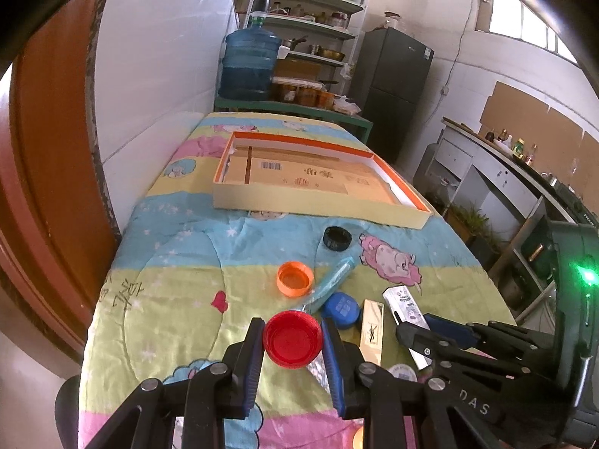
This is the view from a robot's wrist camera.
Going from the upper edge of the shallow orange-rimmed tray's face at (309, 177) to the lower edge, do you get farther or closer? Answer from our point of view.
closer
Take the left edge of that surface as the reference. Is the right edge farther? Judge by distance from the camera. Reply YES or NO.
YES
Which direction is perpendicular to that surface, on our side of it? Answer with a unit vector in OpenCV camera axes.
x=0.20, y=-0.81, z=-0.55
